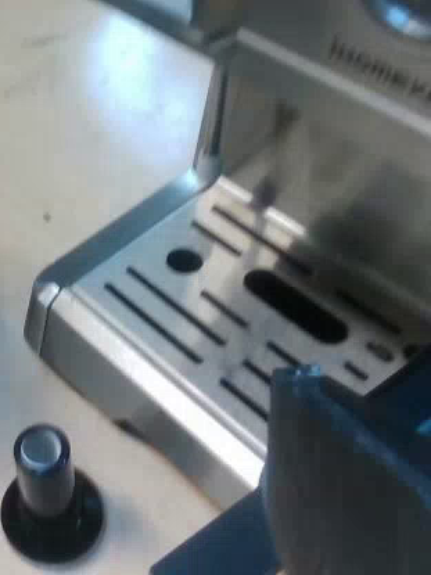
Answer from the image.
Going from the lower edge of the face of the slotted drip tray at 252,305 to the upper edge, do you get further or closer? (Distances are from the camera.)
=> further
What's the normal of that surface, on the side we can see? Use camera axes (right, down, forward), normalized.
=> (0.08, -0.63, -0.78)
